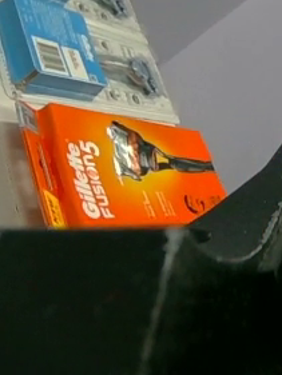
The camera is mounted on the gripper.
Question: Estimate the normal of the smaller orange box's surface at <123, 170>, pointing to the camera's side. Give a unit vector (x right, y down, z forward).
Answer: [0.66, -0.48, -0.58]

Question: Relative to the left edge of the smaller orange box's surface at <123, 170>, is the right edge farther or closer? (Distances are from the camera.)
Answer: Farther.

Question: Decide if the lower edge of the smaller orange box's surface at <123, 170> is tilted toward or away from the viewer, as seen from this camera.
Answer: Toward the viewer.

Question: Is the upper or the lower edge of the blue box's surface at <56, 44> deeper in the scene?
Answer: The upper edge.

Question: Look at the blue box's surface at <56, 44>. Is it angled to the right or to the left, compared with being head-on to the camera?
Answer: To the right.

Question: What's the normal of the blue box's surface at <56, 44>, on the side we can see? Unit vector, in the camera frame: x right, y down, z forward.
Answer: [0.67, -0.46, -0.59]

